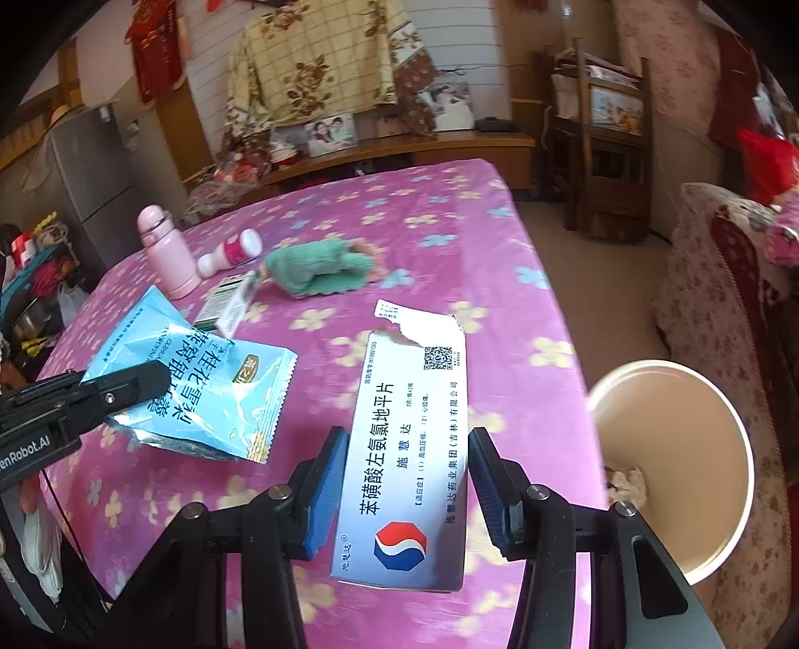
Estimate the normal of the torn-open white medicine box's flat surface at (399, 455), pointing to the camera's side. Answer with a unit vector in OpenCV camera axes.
(-0.07, -0.69, -0.72)

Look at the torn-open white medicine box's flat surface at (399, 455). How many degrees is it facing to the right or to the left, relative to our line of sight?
To the left by 5°

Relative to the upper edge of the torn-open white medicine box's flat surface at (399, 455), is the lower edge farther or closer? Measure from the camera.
Closer

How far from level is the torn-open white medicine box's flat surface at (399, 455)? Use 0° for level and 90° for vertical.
7°

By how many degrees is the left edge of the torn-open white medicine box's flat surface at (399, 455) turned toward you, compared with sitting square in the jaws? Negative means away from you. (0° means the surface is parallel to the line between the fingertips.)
-4

